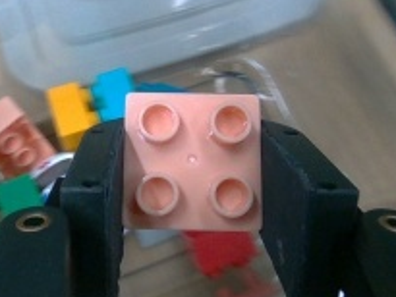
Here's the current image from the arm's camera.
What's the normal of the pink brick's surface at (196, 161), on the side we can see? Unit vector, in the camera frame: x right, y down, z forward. (0.07, -0.10, -0.99)
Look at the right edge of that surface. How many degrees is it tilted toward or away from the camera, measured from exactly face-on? Away by 4 degrees.
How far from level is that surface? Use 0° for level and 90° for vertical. 13 degrees.
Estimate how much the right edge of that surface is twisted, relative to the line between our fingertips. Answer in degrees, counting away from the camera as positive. -3
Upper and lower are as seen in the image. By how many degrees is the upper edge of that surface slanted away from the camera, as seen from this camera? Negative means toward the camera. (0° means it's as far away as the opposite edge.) 4
